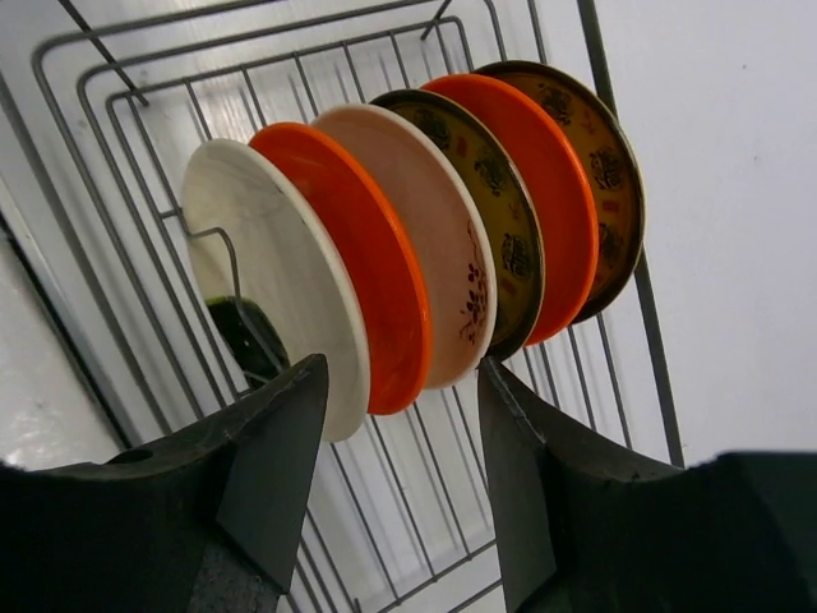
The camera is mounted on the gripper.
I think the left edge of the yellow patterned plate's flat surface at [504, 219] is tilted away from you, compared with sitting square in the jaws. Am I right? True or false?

True.

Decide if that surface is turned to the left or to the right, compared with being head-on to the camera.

Left.

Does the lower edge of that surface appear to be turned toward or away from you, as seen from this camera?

Away.

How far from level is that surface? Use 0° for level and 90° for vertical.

65 degrees.

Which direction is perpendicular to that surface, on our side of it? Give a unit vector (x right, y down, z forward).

(-0.67, 0.33, -0.67)

